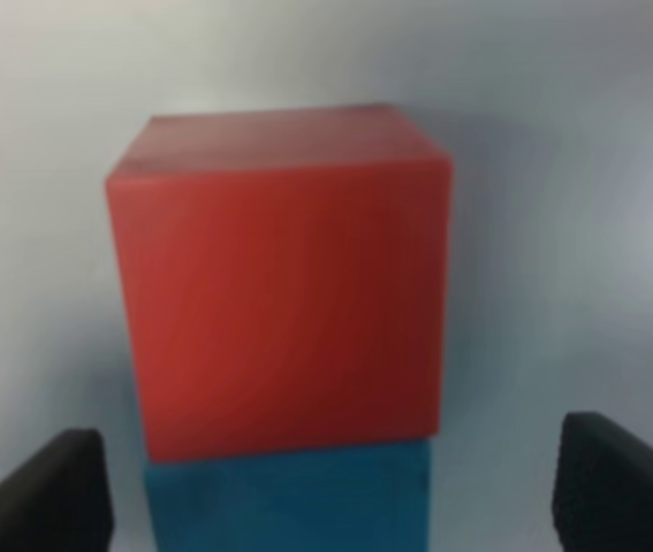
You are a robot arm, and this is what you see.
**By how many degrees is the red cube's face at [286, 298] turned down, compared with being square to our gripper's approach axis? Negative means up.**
-1

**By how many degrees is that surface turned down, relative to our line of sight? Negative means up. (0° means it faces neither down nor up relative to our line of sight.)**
23

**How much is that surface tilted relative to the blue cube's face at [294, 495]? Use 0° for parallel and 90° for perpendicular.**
1 degree

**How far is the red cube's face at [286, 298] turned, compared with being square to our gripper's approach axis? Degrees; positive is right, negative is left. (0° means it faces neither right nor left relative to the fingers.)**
5

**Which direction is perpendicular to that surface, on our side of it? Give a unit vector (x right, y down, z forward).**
[0.14, 0.36, -0.92]

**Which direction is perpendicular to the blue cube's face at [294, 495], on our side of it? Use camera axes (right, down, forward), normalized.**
[0.12, 0.36, -0.93]

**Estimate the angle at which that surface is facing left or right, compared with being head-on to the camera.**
Right by 6 degrees

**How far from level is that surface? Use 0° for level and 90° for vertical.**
3 degrees

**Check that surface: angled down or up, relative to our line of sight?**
Down

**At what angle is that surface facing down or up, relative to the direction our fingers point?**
Up by 2 degrees

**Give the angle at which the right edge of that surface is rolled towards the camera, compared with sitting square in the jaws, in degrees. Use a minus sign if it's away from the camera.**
-3

